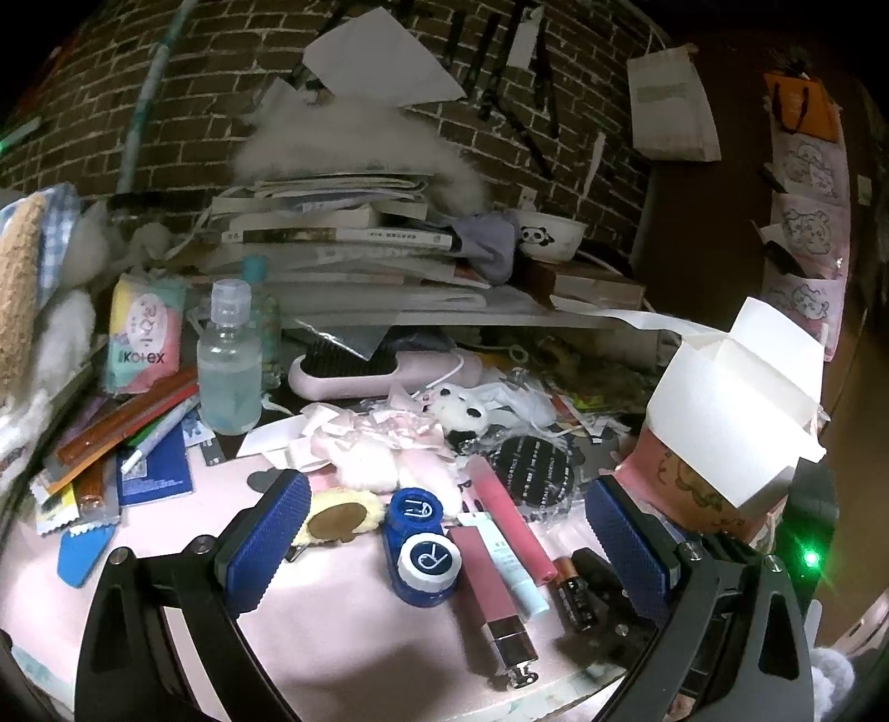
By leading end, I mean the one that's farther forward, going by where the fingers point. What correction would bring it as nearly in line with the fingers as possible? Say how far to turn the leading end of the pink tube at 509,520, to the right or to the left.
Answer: Turn it 21 degrees right
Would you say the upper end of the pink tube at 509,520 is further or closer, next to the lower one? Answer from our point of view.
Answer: Further
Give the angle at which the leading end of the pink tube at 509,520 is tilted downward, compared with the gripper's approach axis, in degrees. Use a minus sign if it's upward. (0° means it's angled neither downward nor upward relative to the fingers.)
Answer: -16
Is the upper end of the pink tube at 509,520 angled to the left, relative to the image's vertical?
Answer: Yes
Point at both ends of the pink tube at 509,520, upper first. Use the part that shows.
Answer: 470,457 and 549,582
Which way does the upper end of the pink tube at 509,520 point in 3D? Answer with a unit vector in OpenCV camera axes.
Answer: (-0.35, -0.44, 0.82)
